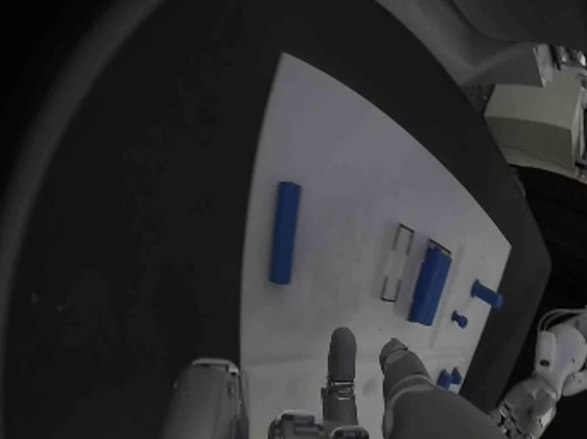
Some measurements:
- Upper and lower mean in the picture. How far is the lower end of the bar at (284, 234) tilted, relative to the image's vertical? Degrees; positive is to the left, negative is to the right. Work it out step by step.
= Ends: lower (280, 285); upper (290, 182)
Result: 6
